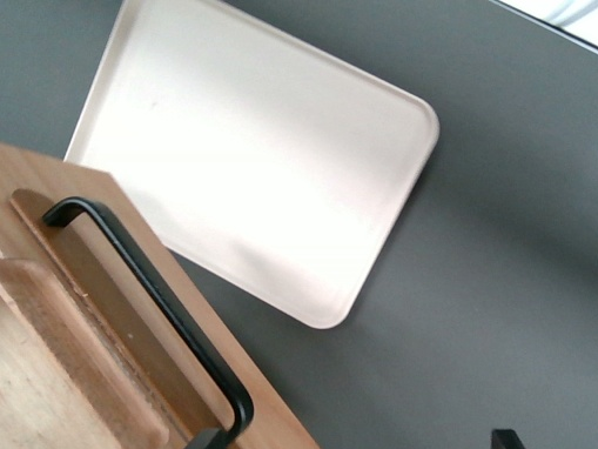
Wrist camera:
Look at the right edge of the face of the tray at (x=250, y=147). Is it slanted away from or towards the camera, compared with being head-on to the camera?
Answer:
towards the camera
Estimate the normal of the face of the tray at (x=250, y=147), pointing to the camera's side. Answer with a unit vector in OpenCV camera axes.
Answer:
(-0.30, -0.04, -0.95)
